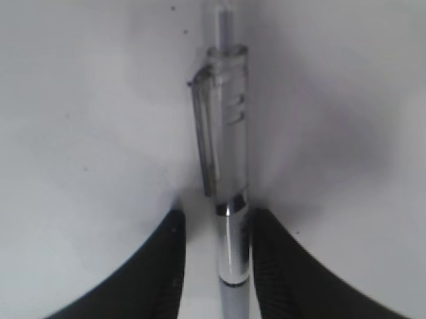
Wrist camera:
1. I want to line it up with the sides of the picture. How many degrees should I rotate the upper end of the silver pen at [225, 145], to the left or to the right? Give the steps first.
Ends: upper [217, 3]; lower [234, 286]
Result: Turn it right by 3°.
